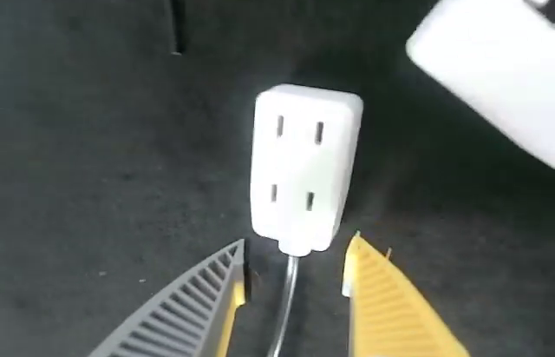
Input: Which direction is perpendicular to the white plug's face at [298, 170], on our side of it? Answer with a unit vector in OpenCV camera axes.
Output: [-0.34, 0.30, -0.89]
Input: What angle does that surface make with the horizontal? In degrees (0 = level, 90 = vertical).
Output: 3°.
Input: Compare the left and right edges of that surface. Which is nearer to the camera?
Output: Right.
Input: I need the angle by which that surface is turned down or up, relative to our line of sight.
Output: Down by 17°.
